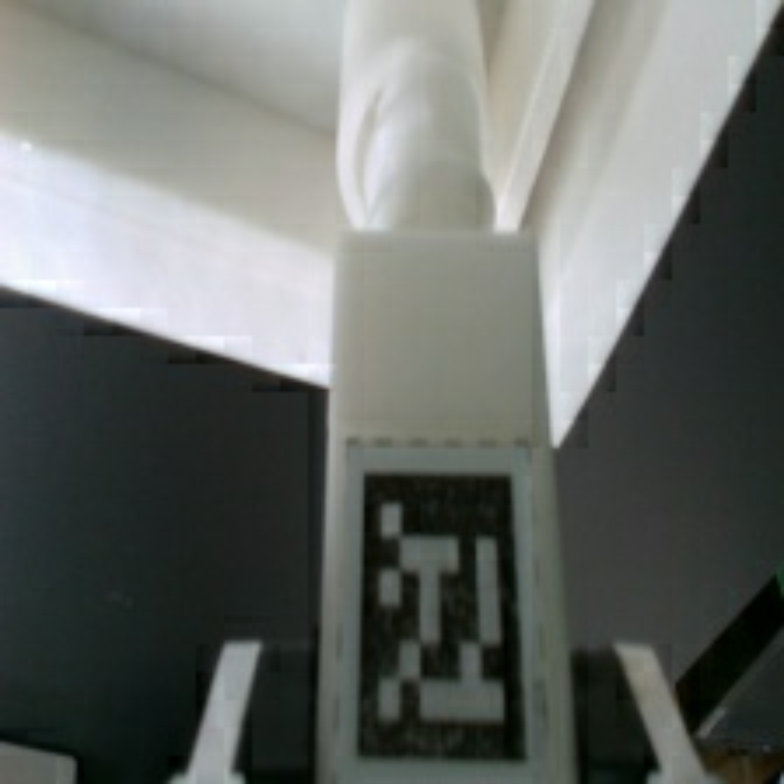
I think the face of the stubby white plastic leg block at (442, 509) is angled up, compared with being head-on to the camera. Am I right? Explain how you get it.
Normal (right, down, forward): x=0.00, y=-0.29, z=-0.96
Result: yep
